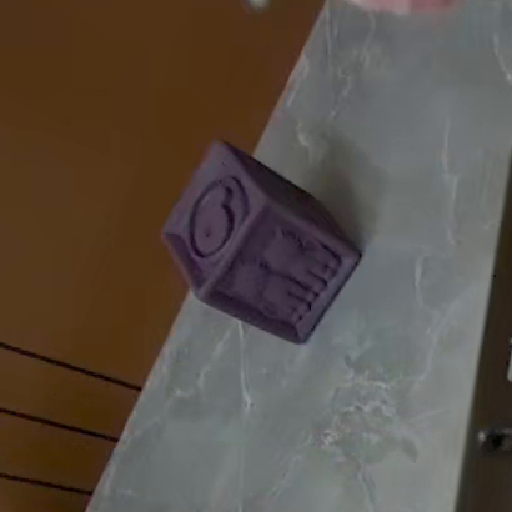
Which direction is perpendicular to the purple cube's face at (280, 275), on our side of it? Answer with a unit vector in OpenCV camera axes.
x=0.31, y=0.47, z=-0.82
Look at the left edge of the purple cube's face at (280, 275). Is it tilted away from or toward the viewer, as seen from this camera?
Toward.
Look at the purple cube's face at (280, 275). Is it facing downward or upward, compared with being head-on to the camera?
Down.
